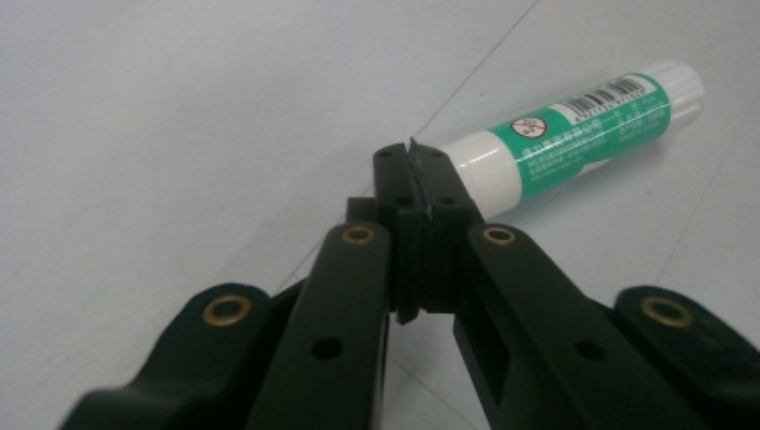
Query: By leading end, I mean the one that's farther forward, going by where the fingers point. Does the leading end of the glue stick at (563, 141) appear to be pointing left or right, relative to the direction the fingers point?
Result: Right
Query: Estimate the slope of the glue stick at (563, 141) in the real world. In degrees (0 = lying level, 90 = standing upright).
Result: 1°
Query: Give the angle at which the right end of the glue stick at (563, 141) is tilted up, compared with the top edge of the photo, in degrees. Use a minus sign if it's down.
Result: 24
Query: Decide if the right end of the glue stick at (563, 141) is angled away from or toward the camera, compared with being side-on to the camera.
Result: Away from the camera
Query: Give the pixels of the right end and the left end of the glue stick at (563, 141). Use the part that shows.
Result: (700, 81) and (458, 187)
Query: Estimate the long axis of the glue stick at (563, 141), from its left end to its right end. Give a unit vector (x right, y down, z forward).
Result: [0.91, -0.39, 0.15]
